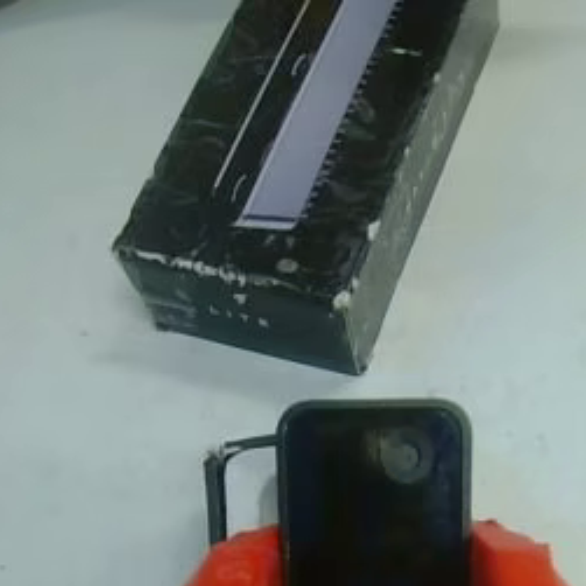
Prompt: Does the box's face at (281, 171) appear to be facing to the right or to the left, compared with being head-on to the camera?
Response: To the left

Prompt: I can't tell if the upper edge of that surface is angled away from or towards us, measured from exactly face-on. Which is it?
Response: Away from us

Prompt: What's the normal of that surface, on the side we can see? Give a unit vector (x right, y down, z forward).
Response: [-0.20, -0.63, -0.75]

